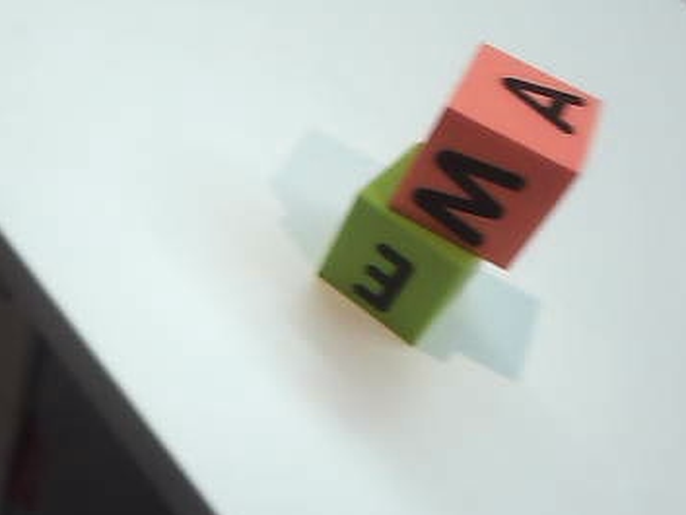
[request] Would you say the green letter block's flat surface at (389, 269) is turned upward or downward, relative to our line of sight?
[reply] Down
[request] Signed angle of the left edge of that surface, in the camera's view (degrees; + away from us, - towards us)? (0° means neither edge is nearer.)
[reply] 31
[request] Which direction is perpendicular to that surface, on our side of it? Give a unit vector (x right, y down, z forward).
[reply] x=-0.49, y=0.46, z=-0.74
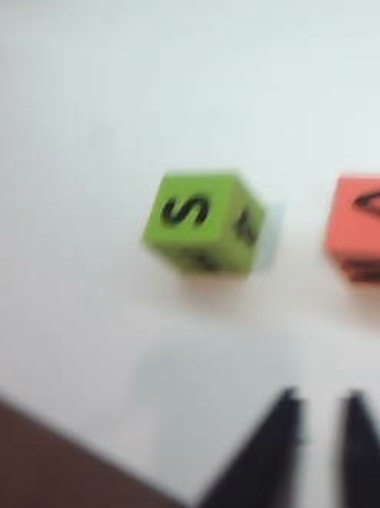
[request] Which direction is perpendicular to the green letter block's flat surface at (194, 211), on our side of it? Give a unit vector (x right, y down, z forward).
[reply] x=-0.44, y=-0.46, z=-0.77
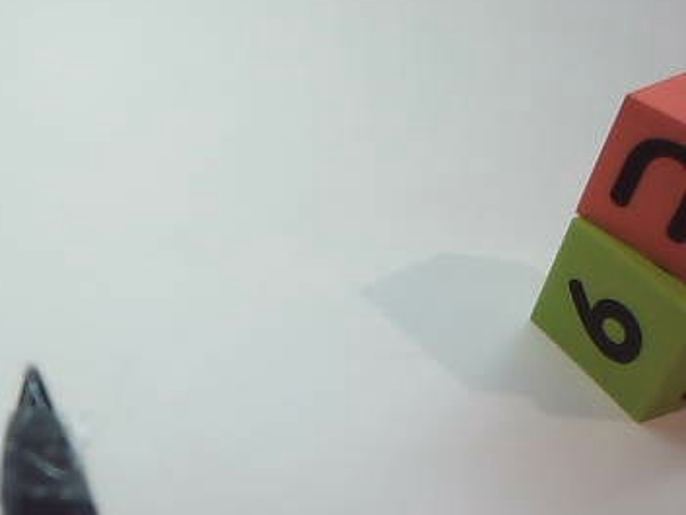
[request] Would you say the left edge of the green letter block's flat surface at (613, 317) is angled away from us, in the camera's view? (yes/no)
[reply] Yes
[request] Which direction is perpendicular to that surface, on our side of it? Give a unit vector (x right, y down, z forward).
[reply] x=-0.79, y=0.18, z=-0.59
